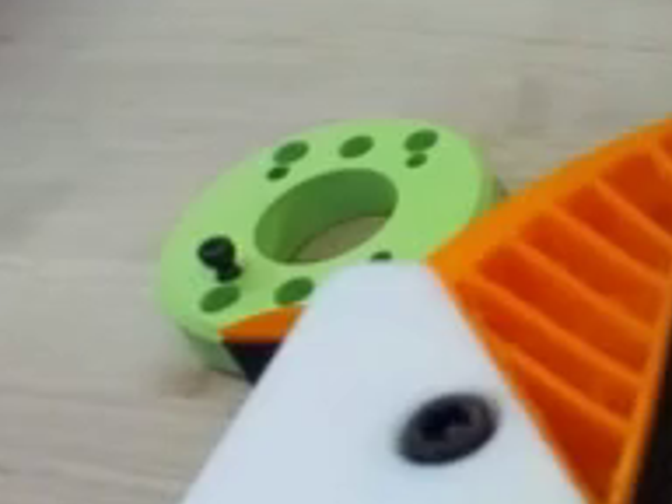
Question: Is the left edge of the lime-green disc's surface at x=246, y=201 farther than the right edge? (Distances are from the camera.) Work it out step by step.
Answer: Normal (right, down, forward): [-0.34, -0.68, -0.65]
Result: Yes.

